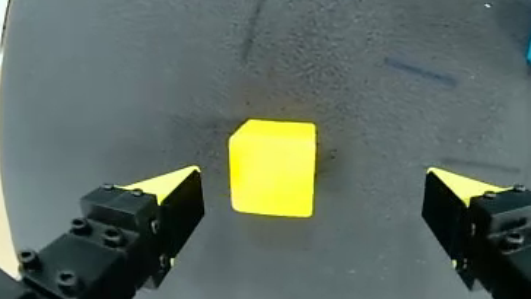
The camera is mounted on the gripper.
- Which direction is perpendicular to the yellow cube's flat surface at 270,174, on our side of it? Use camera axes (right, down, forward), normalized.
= [-0.15, 0.27, -0.95]
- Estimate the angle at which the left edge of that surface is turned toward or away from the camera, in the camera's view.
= 8 degrees away.
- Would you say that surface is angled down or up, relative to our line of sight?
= Down.
